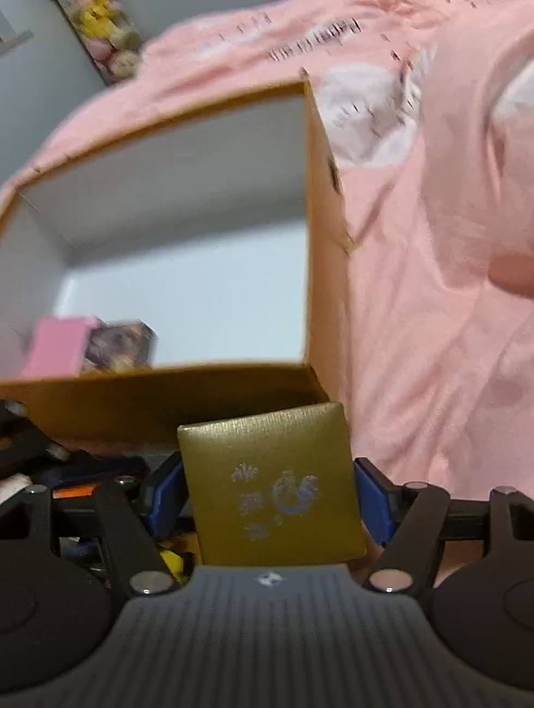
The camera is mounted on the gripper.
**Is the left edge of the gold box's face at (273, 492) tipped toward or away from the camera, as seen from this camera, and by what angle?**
toward the camera by 5°

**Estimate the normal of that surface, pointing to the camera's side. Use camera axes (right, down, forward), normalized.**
[0.08, -0.27, -0.96]

